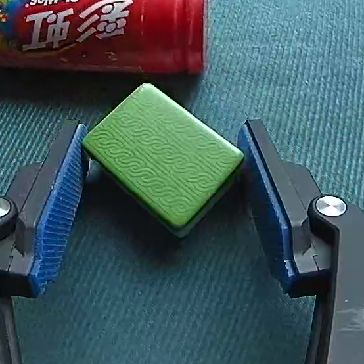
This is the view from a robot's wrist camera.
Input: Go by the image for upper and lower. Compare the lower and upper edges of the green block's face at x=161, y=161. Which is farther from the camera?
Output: The upper edge.
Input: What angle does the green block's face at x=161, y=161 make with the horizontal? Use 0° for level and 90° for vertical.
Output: 5 degrees.
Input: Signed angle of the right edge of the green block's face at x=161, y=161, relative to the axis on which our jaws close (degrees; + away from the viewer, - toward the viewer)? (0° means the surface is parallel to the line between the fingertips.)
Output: -3
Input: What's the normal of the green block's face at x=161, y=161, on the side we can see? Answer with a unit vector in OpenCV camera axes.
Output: x=-0.01, y=-0.27, z=-0.96
